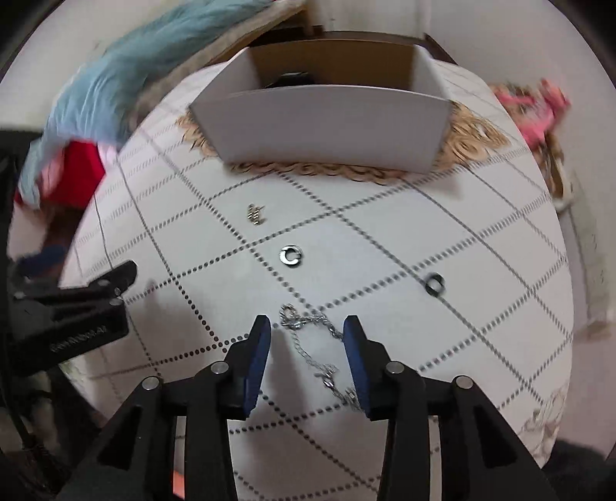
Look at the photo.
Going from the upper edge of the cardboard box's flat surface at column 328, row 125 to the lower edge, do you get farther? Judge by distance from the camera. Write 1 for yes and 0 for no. 1
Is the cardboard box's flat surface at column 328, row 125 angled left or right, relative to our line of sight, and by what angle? 8 deg left
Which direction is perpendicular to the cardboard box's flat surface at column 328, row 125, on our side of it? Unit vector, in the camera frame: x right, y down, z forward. x=-0.16, y=0.92, z=-0.37
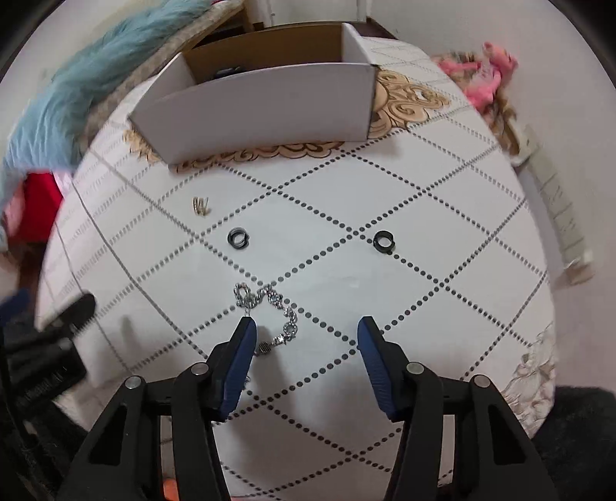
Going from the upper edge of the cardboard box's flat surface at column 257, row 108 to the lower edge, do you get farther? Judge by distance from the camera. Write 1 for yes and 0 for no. 1
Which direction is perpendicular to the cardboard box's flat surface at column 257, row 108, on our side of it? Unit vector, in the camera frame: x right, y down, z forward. x=0.03, y=0.94, z=-0.34
